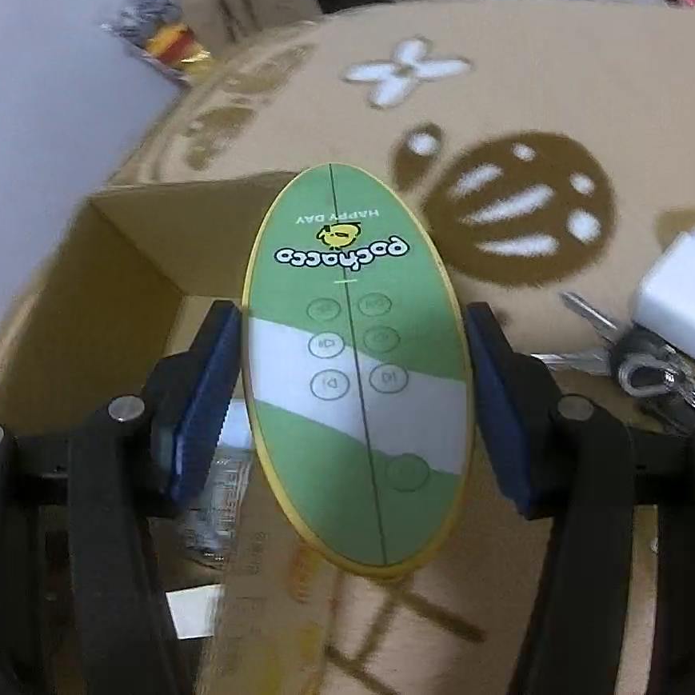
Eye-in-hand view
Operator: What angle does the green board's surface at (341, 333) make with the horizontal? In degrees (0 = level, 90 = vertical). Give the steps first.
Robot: Normal (right, down, forward): (-0.04, -0.50, -0.87)
Up: (-0.36, -0.40, -0.84)
Result: 19 deg
